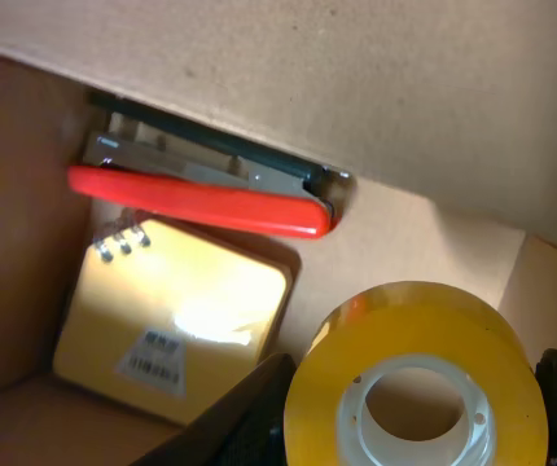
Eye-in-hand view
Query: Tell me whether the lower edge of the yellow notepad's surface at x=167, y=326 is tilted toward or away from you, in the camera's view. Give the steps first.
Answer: Normal (right, down, forward): (-0.28, 0.17, -0.94)
Result: away
